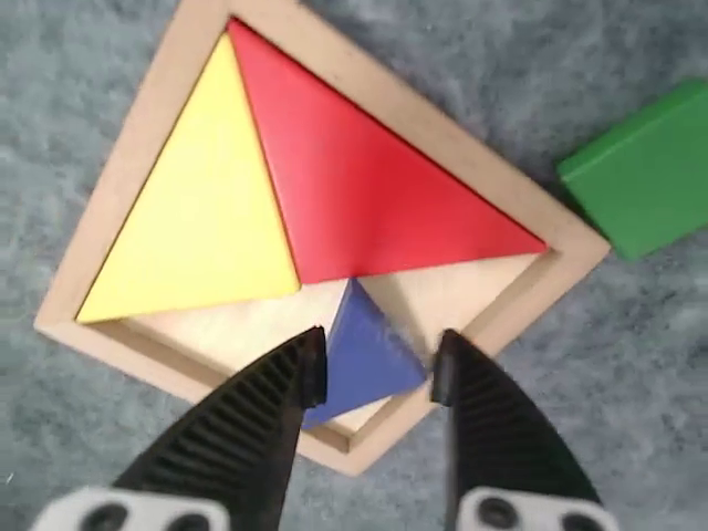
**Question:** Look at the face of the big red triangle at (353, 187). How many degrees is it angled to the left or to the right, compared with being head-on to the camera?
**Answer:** 2° left

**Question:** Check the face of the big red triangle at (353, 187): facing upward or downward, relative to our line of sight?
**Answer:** down

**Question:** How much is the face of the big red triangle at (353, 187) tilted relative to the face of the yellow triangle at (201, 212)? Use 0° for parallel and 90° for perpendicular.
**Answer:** 2°

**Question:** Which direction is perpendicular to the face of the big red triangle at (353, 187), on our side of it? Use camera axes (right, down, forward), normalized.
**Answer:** [-0.03, 0.51, -0.86]

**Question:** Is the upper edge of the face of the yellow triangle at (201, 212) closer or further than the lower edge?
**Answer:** closer

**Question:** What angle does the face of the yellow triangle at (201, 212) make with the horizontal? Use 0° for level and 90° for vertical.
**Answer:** 1°

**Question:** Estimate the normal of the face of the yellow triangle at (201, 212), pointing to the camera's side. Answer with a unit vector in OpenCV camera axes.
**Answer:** [-0.02, 0.49, -0.87]

